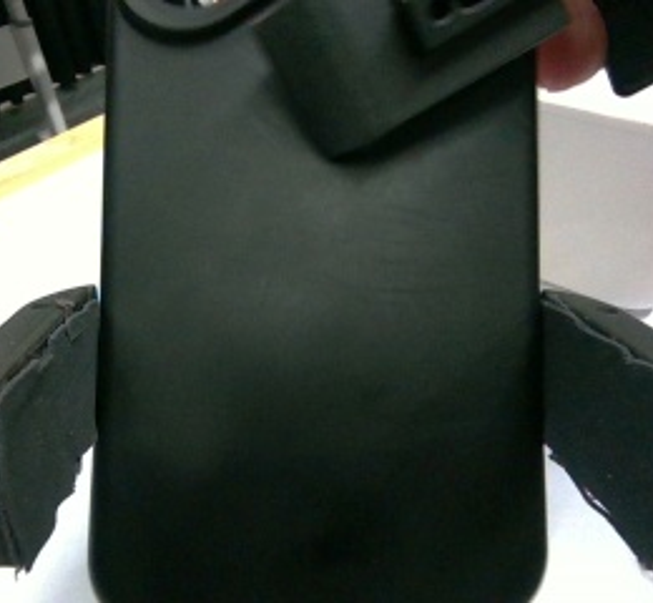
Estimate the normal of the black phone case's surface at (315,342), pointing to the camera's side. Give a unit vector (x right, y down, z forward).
[0.09, -0.07, -0.99]
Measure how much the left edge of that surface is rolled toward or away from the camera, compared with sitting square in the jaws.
1 degree away from the camera.
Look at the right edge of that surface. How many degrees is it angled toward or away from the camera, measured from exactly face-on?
4 degrees away from the camera.
